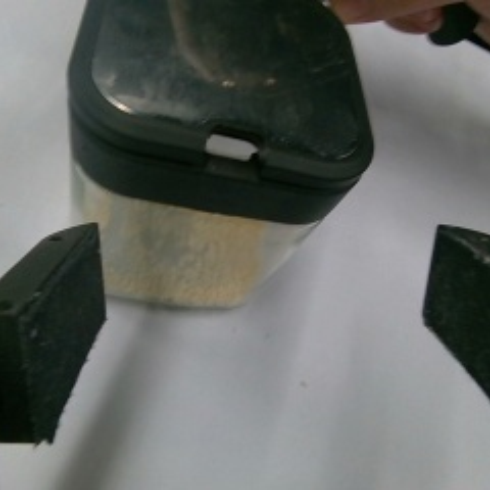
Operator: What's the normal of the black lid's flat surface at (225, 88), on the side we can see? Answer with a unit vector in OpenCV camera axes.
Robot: [0.31, -0.41, -0.86]
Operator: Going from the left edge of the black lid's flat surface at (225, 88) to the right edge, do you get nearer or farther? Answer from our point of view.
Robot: farther
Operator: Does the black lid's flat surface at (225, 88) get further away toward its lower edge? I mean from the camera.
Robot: no
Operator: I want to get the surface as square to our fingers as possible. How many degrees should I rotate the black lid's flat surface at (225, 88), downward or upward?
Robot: turn it down by 43 deg
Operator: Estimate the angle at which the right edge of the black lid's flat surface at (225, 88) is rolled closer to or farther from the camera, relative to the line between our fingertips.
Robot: farther by 15 deg
